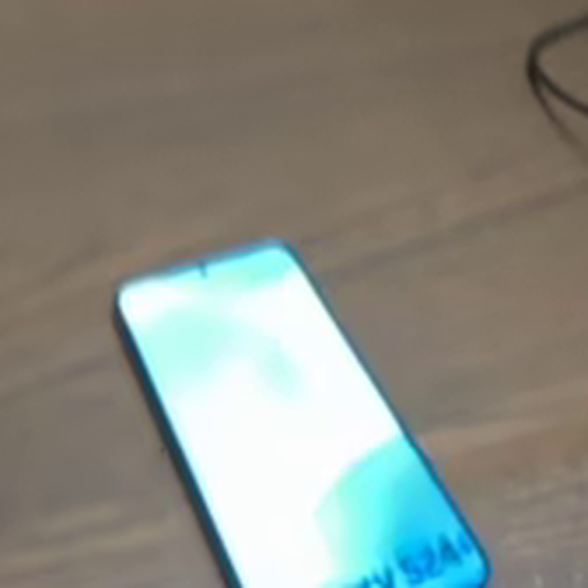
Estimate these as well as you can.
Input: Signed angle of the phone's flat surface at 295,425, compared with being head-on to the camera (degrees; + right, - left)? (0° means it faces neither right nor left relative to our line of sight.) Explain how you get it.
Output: Normal (right, down, forward): [0.03, -0.69, -0.73]
Result: 2
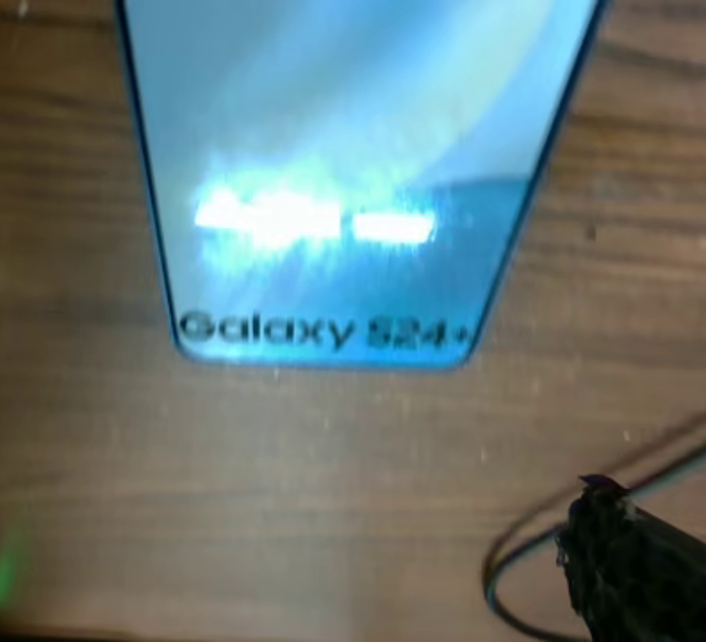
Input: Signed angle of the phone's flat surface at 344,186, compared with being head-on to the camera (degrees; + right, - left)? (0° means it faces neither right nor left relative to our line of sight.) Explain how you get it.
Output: Normal (right, down, forward): [0.05, 0.70, -0.71]
Result: 3
